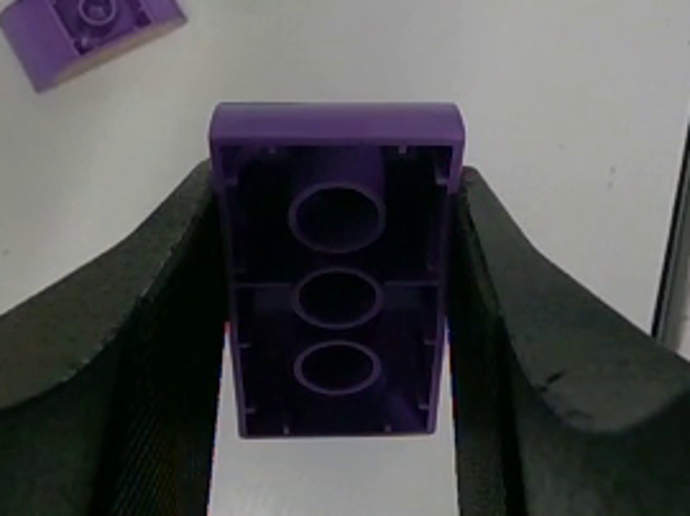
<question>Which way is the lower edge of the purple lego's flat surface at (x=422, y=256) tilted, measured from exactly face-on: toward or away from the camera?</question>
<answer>away</answer>
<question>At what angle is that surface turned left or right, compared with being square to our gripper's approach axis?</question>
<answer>4° right</answer>
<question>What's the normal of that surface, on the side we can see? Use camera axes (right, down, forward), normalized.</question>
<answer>[0.02, 0.69, -0.73]</answer>
